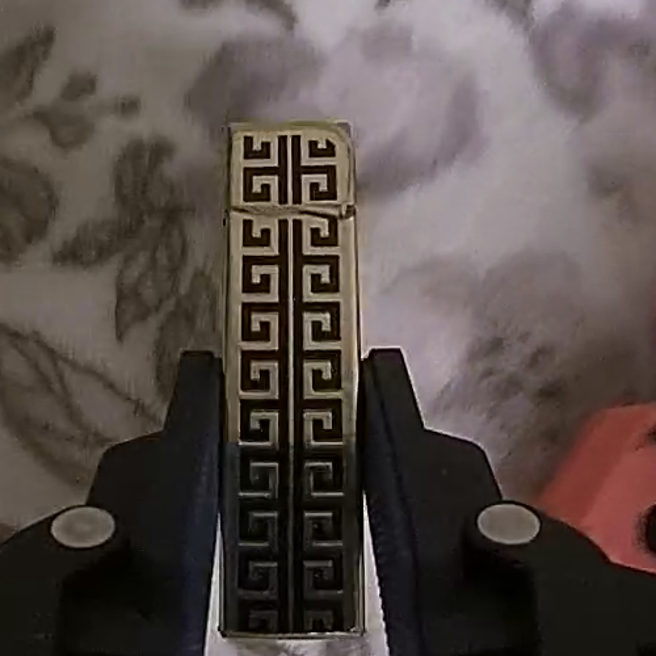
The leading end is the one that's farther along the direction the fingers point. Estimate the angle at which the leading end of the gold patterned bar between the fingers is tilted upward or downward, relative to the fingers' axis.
53 degrees up.
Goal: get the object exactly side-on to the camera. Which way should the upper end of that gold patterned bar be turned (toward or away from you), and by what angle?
Turn it 7 degrees toward me.
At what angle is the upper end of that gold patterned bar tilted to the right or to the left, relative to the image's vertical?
1 degree left.
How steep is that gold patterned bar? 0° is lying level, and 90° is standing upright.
1 degree.
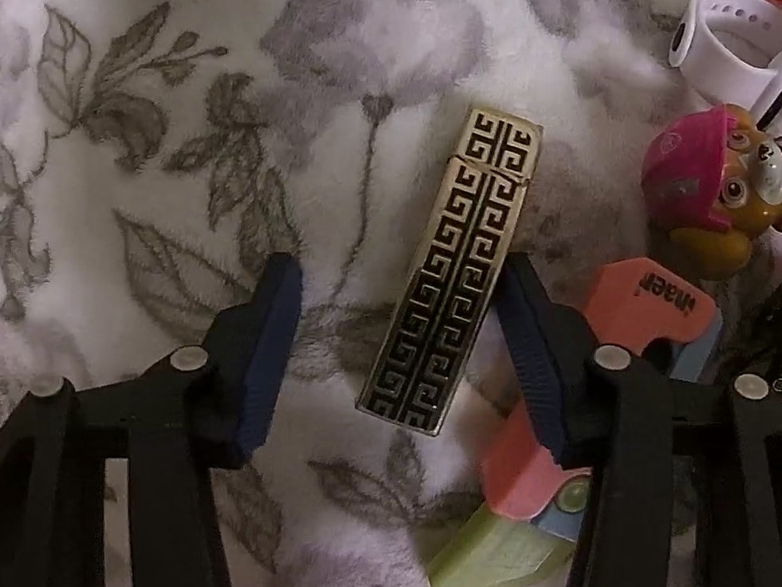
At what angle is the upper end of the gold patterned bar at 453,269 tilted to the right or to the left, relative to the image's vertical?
19 degrees right.
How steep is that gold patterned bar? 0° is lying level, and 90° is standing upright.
0 degrees.
